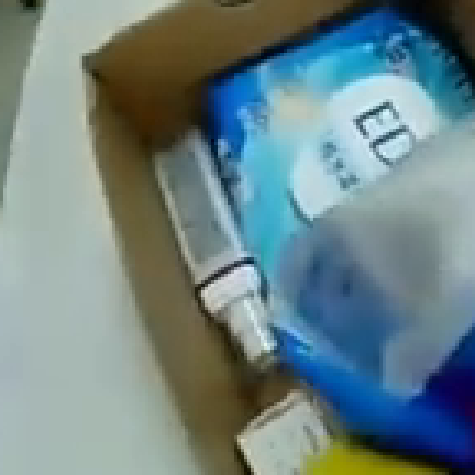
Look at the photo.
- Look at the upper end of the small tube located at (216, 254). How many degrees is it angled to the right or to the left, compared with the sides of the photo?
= To the left by 23°.
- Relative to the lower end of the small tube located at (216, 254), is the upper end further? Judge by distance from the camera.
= Yep.
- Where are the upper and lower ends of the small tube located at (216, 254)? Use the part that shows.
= (173, 139) and (267, 365)
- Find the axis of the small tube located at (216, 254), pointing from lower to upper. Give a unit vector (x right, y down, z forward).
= (-0.35, -0.80, 0.48)
